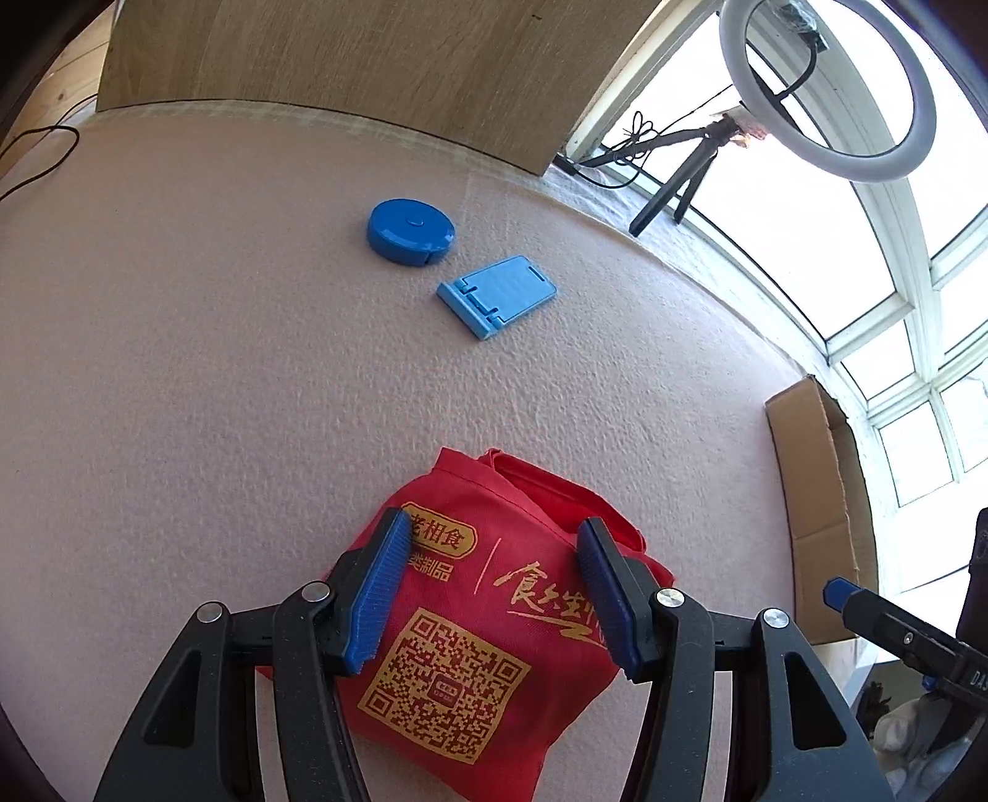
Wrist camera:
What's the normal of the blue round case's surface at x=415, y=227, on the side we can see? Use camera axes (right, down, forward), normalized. [0.43, -0.43, -0.79]
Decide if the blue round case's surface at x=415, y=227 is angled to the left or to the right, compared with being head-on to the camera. To the right
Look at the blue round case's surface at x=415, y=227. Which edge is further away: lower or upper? The upper edge
